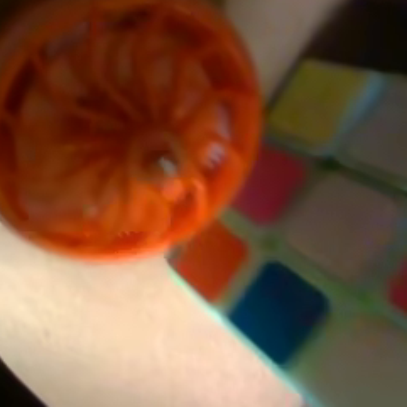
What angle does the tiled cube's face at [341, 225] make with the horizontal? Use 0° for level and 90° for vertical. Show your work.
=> Normal (right, down, forward): (-0.64, -0.33, -0.69)
Up: (0.51, 0.40, -0.76)
Result: 86°.
